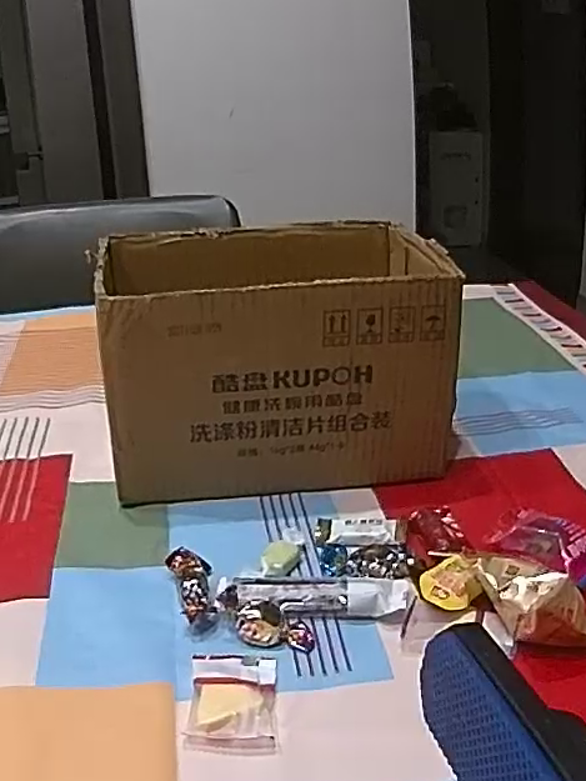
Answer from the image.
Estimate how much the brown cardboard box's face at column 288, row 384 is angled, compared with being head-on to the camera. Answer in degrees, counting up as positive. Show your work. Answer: Normal (right, down, forward): (0.18, 0.45, -0.87)
Result: -27
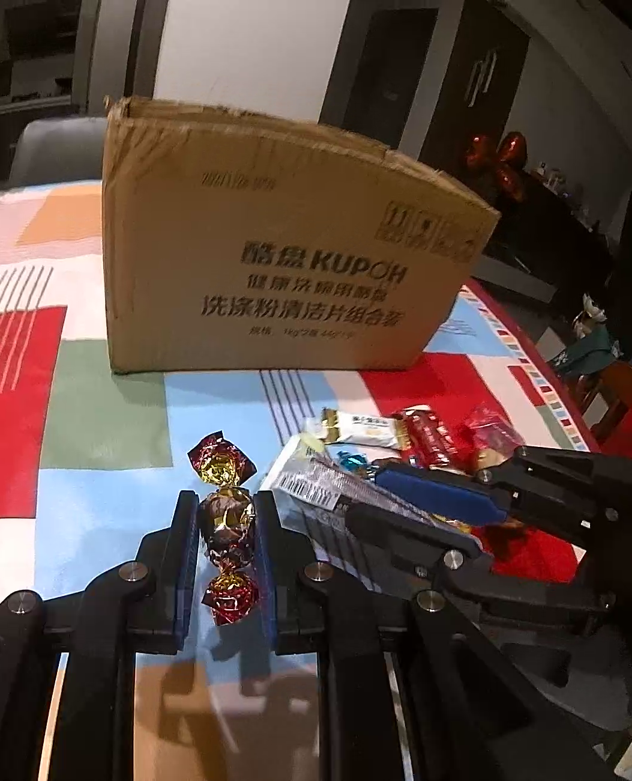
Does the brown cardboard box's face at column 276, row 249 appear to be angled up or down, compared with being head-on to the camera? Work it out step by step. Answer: Normal (right, down, forward): (0.31, 0.77, -0.56)
Result: Down.
